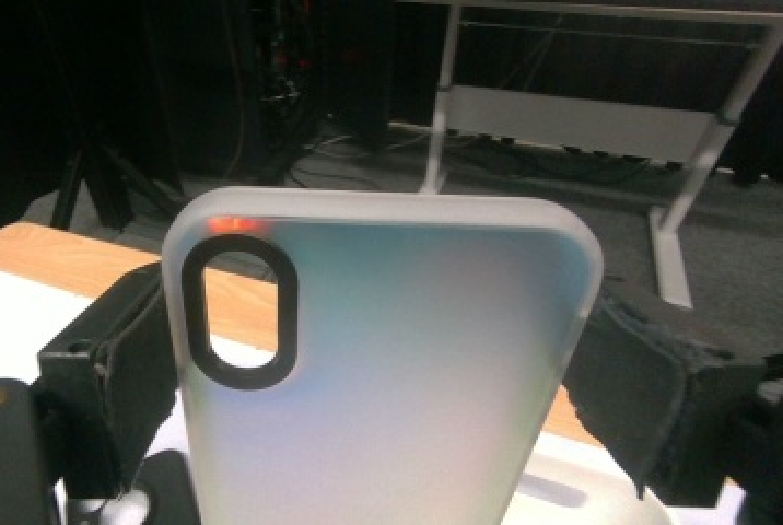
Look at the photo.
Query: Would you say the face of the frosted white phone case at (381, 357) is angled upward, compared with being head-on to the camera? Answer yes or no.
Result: no
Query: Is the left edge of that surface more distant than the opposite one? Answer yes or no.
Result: no
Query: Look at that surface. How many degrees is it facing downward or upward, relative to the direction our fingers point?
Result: down by 9 degrees
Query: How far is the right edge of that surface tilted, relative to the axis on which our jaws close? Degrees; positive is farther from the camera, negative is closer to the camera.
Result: 0
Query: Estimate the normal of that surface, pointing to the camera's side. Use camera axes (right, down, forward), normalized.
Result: (0.14, 0.45, -0.88)
